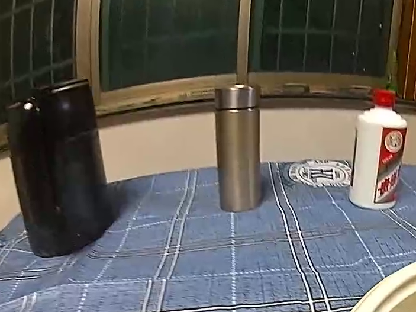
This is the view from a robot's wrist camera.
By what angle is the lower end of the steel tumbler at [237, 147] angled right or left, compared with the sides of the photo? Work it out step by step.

Ends: lower [241, 211]; upper [235, 85]
Result: right by 3 degrees

